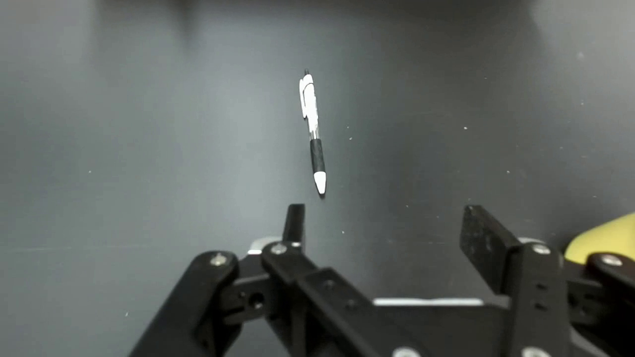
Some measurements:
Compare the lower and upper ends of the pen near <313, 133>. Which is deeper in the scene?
upper
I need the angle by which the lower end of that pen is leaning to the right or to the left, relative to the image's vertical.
right by 9 degrees
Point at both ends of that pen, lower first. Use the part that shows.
<323, 194> and <304, 69>
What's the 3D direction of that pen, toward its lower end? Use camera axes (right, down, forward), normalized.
[0.14, 0.92, -0.38]
